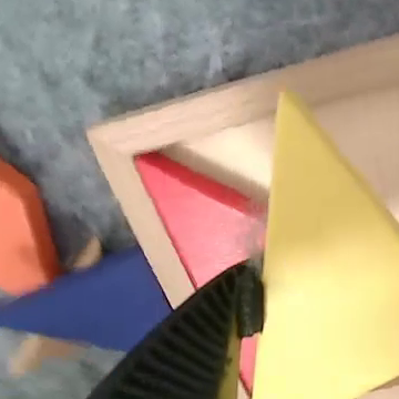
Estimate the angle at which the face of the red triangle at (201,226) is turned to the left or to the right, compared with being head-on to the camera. 19 degrees left.
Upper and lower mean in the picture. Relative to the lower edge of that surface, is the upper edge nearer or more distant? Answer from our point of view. Nearer.
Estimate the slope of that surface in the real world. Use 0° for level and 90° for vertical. 5 degrees.
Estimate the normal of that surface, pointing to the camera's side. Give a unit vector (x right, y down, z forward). x=-0.27, y=0.49, z=-0.83
